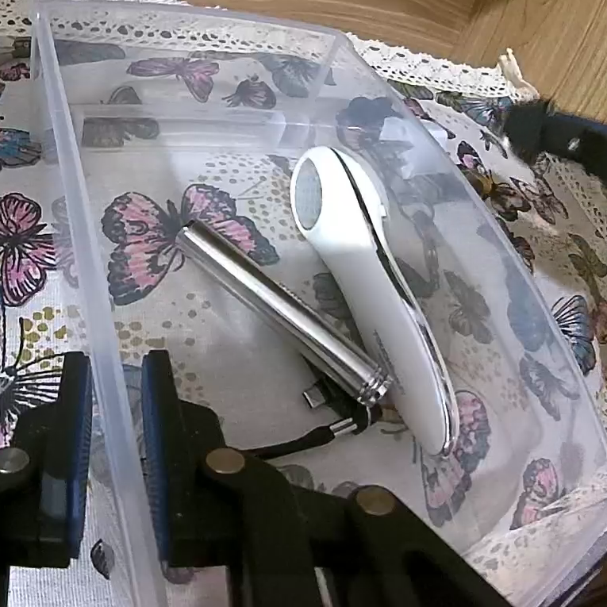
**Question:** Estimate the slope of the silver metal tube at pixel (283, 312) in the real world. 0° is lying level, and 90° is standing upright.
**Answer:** 3 degrees

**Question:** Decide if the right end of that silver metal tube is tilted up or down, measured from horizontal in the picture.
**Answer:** down

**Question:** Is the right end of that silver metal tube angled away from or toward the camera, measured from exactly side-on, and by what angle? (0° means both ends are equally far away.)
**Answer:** 6 degrees toward

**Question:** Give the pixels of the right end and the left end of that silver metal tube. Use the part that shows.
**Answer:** (382, 396) and (181, 229)

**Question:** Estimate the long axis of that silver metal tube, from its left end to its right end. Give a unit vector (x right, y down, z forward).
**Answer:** [0.78, 0.62, -0.08]

